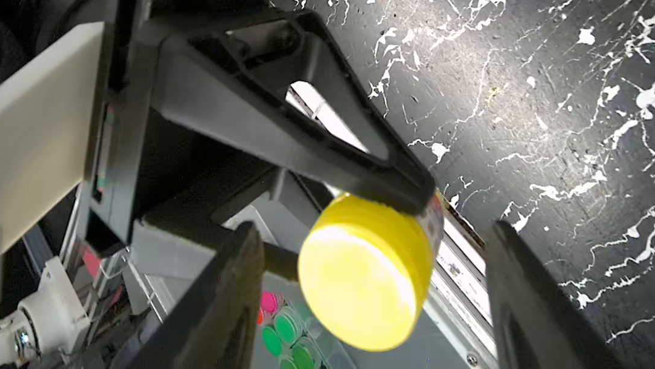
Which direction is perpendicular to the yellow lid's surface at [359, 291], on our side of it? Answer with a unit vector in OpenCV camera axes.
[-0.41, 0.46, -0.79]
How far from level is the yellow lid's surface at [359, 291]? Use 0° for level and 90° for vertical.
13°.
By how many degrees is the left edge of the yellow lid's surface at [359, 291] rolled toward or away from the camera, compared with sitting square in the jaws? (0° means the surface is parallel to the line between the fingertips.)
18° away from the camera.
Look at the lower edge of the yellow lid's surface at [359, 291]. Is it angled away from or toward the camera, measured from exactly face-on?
Away from the camera.
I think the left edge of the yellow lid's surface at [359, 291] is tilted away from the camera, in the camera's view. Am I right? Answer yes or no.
Yes.
